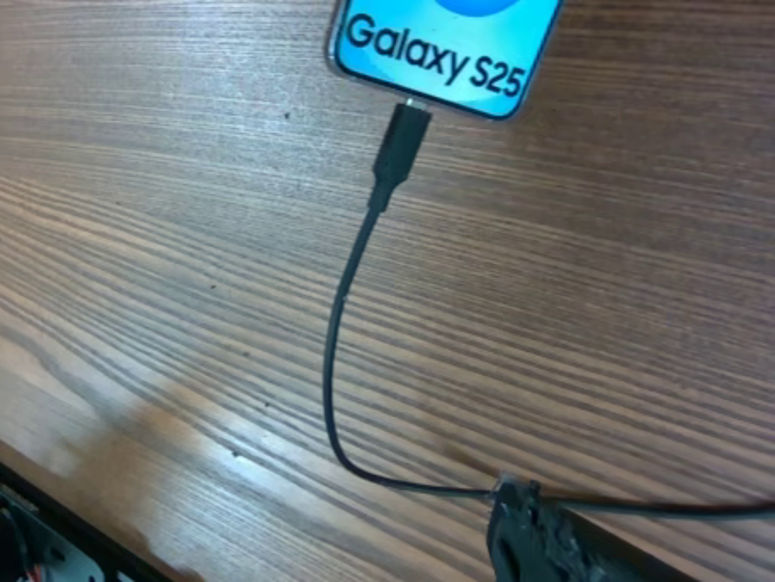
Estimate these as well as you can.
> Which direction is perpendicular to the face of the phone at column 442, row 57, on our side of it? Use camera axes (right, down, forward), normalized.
x=0.23, y=0.39, z=-0.89
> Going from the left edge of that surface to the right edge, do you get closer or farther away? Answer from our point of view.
Farther away
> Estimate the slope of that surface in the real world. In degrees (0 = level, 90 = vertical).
35 deg
